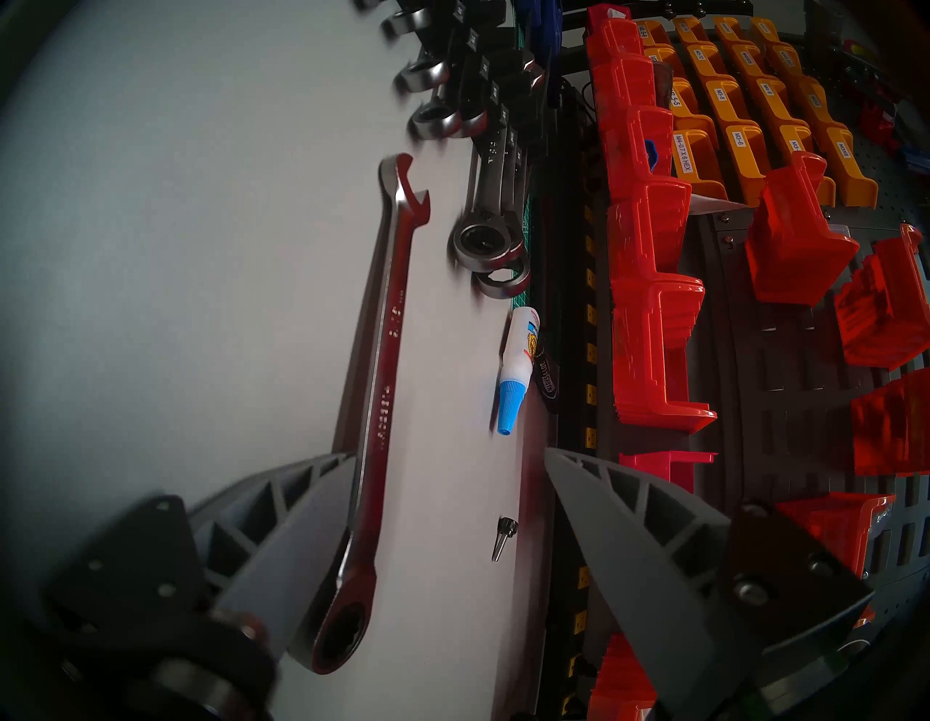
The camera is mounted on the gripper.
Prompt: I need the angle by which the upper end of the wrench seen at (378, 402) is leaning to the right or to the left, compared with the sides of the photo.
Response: To the right by 7 degrees

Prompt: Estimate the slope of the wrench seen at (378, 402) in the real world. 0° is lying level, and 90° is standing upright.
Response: 3 degrees

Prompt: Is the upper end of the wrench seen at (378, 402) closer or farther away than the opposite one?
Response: Farther away

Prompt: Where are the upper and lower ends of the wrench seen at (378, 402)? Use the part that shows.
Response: (414, 155) and (350, 675)

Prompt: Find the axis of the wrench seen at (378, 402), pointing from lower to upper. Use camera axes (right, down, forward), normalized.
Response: (0.06, -0.95, 0.31)

